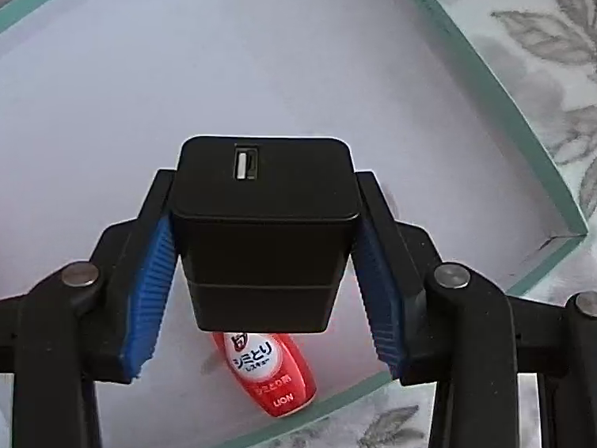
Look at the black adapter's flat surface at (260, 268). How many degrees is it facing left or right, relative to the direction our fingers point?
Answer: Left by 3°
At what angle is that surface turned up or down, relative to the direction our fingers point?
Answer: Down by 18°
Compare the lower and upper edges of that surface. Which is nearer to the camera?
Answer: Upper
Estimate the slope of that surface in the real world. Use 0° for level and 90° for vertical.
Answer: 54°
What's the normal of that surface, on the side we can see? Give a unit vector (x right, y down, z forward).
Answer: [0.01, 0.80, -0.60]
